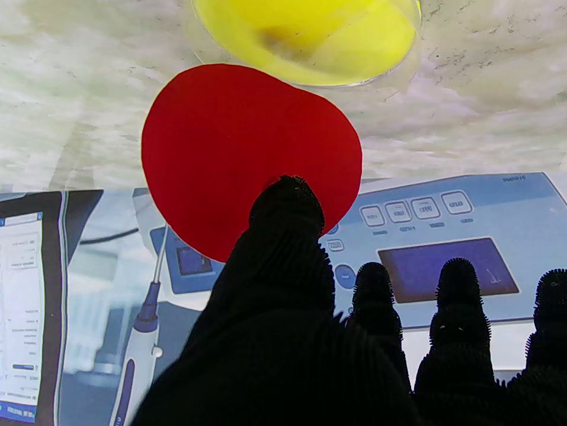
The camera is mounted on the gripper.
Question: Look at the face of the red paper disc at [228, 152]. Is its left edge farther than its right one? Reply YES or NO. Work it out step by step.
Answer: Normal (right, down, forward): (0.27, -0.13, -0.95)
Result: NO

